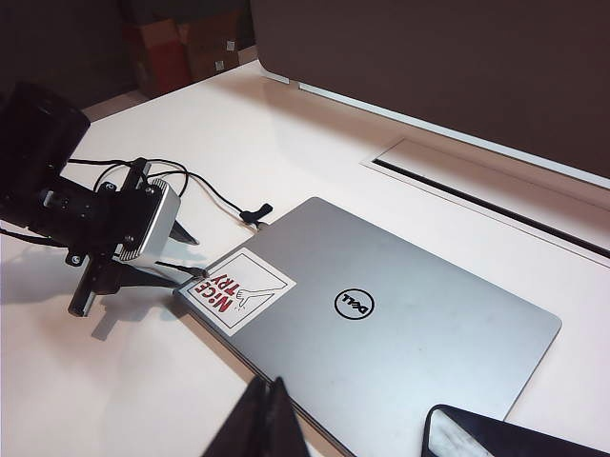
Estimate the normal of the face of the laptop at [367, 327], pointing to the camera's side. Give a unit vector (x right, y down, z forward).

[-0.07, -0.76, -0.64]

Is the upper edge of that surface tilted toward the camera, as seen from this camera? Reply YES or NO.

NO

